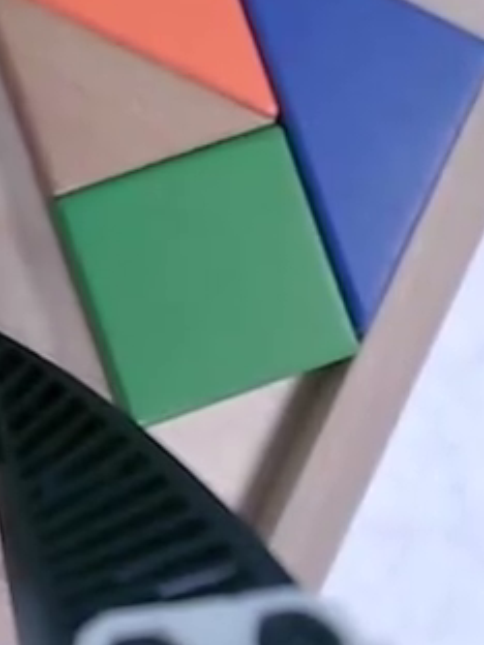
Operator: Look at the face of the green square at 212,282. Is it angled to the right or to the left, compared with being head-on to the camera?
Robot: right
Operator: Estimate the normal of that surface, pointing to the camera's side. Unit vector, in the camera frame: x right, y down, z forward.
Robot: (0.27, 0.01, -0.96)
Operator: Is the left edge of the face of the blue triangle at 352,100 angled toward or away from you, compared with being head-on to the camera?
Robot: toward
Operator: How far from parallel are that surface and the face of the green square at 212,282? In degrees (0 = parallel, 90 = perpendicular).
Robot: 3 deg
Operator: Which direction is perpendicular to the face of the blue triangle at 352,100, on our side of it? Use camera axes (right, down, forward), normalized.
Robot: (0.32, 0.01, -0.95)
